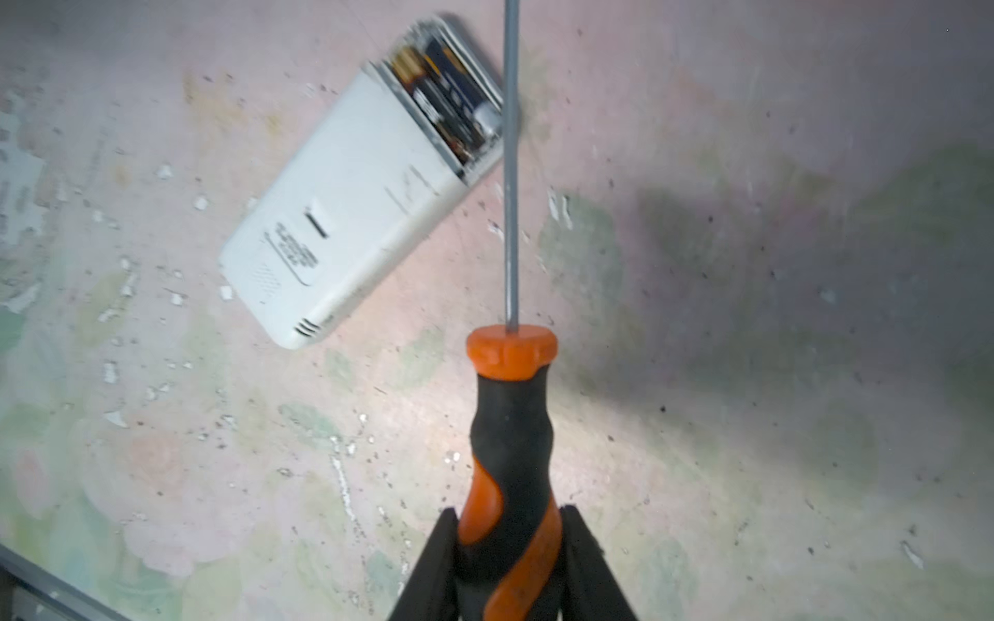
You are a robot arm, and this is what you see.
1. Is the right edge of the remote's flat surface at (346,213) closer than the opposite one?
yes
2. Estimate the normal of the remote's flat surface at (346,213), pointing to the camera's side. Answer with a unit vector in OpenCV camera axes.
x=-0.20, y=0.10, z=-0.98
